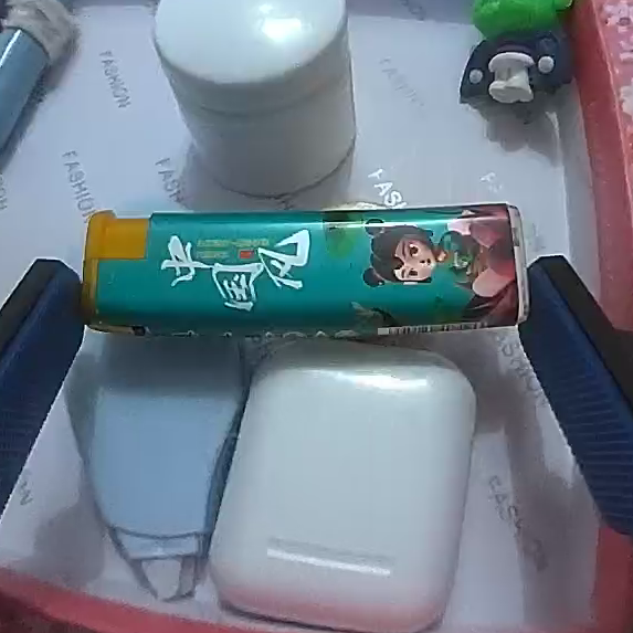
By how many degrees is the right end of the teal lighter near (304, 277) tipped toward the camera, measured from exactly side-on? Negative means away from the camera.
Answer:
5
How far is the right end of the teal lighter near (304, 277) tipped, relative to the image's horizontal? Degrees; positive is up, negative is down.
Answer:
1
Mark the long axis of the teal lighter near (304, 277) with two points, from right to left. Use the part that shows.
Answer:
(525, 265) and (83, 274)
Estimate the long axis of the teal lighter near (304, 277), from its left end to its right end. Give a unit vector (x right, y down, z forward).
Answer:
[1.00, -0.02, -0.07]
